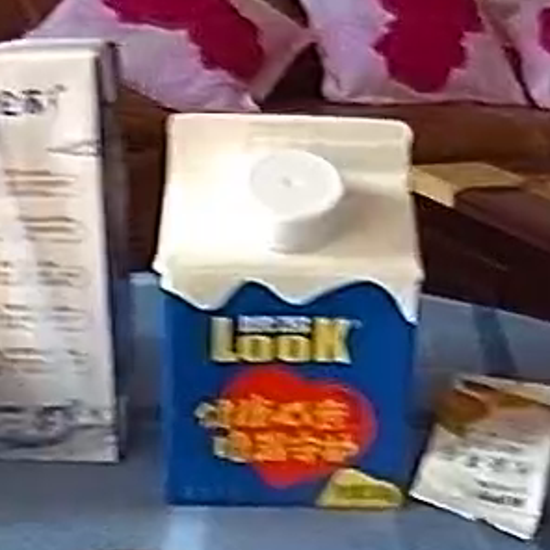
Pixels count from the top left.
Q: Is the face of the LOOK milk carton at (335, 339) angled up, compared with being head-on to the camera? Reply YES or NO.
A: NO
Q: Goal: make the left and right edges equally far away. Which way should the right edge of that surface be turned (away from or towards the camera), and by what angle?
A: turn it 6° towards the camera
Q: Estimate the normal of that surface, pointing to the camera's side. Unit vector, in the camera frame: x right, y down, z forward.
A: x=0.06, y=0.29, z=-0.95
